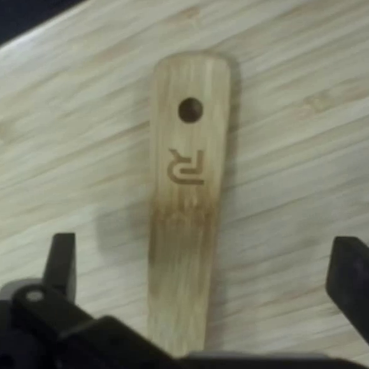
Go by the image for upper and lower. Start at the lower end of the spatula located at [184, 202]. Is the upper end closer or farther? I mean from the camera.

Closer

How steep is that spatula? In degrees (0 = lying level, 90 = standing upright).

10 deg

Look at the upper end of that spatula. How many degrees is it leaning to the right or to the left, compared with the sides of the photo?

Right by 4 deg

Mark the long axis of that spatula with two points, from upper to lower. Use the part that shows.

[194, 51] and [173, 354]

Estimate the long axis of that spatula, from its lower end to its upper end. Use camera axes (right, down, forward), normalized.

x=0.06, y=-0.96, z=-0.26

